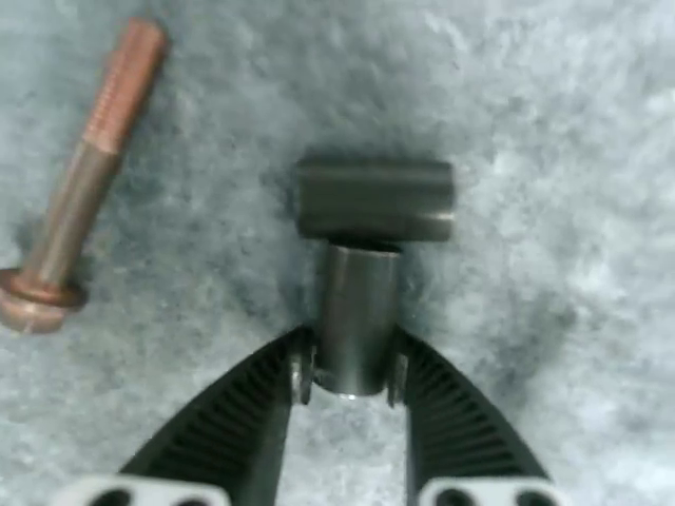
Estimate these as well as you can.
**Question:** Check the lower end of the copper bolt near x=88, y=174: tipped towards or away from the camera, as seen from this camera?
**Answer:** away

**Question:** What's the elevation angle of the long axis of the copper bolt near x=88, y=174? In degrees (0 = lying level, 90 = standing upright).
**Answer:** 3 deg

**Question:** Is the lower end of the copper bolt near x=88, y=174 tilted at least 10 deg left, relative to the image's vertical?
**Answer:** yep

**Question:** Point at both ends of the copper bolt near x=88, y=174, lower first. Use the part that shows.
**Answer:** x=24, y=332 and x=151, y=21

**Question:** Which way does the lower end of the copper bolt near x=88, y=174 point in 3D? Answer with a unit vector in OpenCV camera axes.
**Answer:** [-0.44, 0.89, 0.14]

